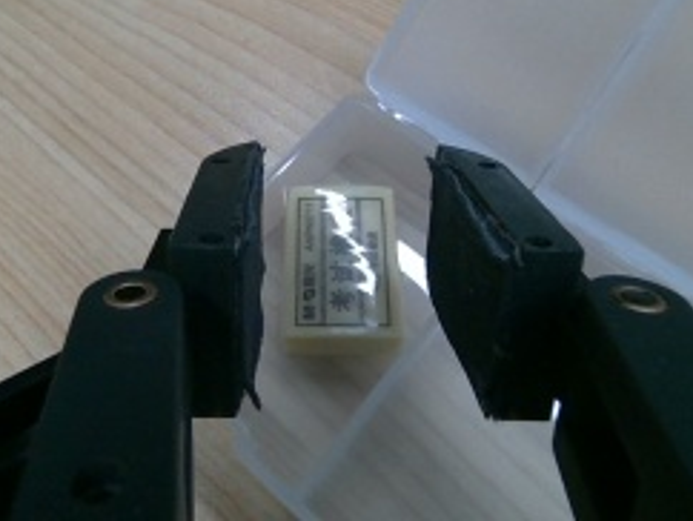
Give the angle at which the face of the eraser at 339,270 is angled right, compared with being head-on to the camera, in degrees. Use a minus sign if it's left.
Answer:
2
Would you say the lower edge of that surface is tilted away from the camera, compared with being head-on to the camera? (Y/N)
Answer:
N
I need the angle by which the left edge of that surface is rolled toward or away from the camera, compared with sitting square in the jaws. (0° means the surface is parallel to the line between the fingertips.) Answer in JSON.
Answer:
{"direction": "away", "degrees": 2}
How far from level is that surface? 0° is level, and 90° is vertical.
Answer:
2°
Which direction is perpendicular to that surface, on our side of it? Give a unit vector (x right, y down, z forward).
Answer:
x=0.05, y=-0.38, z=-0.92
